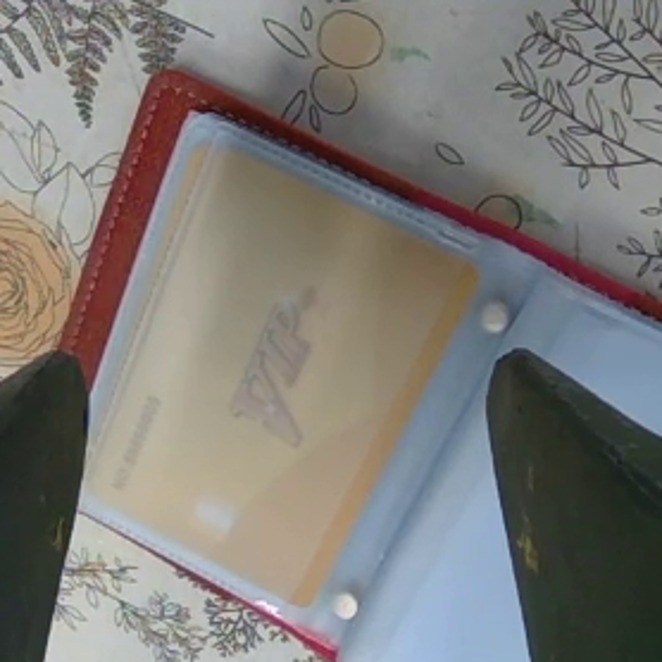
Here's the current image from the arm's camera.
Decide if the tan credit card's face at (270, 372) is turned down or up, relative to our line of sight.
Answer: down
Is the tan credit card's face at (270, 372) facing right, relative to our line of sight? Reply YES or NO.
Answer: NO
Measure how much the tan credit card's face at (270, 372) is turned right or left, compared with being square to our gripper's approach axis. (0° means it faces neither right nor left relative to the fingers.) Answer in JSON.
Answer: {"direction": "left", "degrees": 20}
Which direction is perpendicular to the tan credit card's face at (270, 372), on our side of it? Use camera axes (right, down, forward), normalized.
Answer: [-0.26, 0.33, -0.91]
